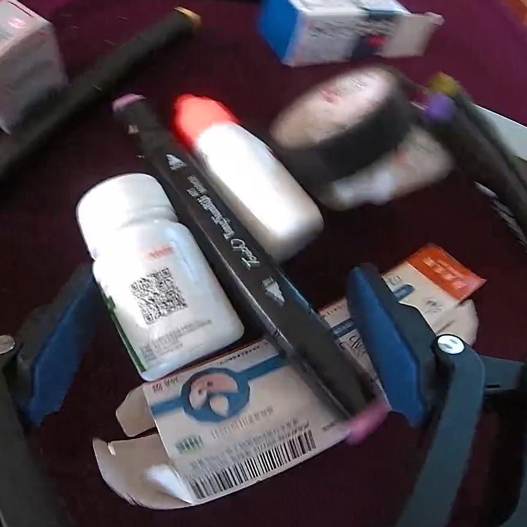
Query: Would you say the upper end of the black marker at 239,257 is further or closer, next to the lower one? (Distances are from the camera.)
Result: further
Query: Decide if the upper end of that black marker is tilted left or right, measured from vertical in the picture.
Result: left
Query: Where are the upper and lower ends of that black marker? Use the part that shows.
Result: 122,96 and 360,412
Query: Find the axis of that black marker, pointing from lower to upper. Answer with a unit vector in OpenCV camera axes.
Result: x=-0.60, y=-0.78, z=0.20
